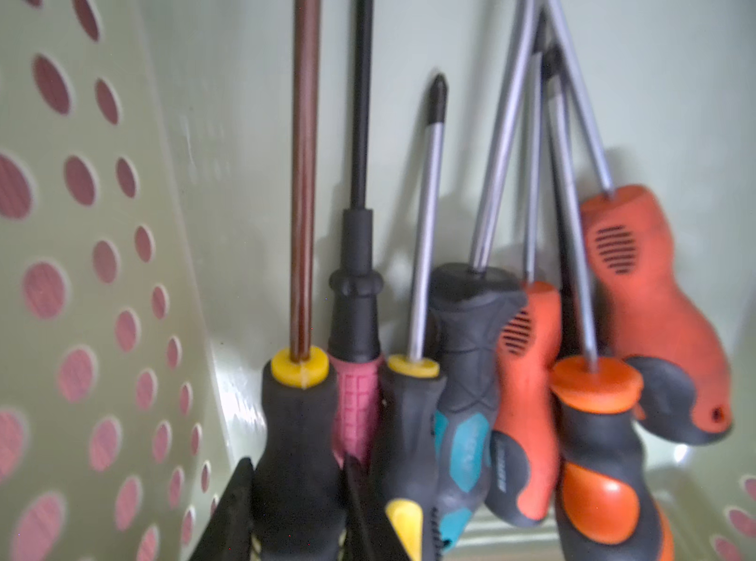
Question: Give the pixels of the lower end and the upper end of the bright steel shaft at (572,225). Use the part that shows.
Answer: (593,372) and (550,75)

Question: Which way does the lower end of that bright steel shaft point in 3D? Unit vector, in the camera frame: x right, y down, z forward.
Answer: (0.22, 0.96, 0.17)

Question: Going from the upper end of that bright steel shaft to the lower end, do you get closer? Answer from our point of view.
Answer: No.

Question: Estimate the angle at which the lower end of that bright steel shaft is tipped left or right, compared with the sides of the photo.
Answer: Right by 8 degrees.

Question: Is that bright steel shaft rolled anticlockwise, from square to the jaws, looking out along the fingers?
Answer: Yes.

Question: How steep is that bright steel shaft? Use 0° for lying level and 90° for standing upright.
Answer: 12 degrees.

